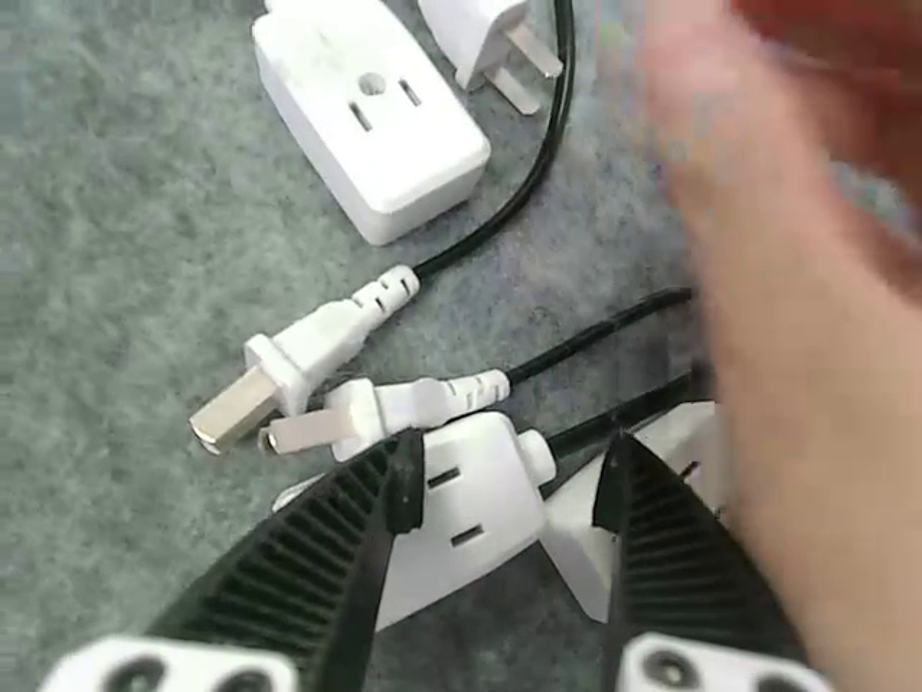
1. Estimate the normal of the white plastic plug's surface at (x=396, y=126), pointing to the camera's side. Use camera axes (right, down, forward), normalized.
x=0.22, y=-0.19, z=-0.96
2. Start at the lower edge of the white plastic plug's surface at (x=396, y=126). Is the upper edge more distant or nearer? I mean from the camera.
More distant.
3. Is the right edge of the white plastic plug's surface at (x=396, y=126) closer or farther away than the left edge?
Farther away.
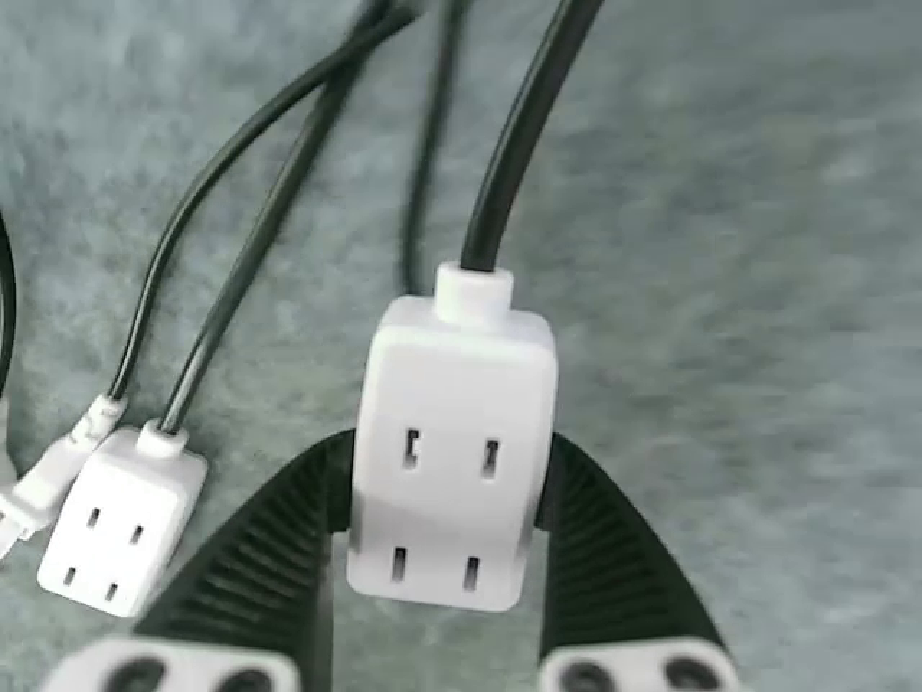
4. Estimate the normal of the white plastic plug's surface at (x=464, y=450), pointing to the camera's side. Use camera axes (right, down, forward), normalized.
x=0.00, y=0.22, z=-0.98
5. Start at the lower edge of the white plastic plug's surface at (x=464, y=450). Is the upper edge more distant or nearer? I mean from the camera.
Nearer.
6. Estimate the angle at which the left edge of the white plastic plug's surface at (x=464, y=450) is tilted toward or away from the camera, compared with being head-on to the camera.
0°.
